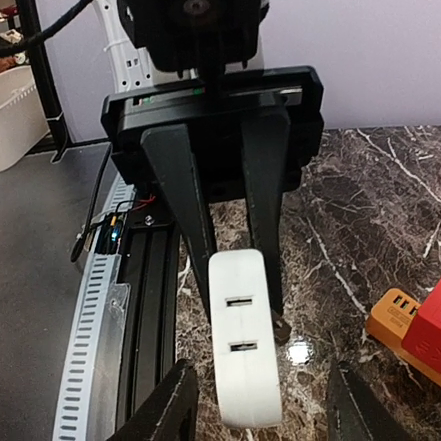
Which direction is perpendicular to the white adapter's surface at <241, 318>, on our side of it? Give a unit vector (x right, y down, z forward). (-0.09, -0.54, -0.84)
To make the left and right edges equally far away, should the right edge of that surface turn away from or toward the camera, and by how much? turn it away from the camera by 3°
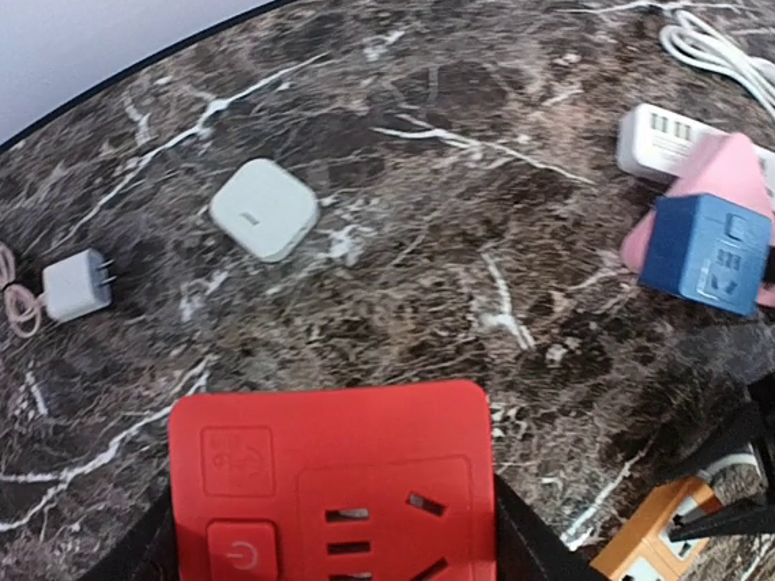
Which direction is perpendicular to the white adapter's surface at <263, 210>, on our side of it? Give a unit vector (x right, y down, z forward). (0.00, -0.20, -0.98)
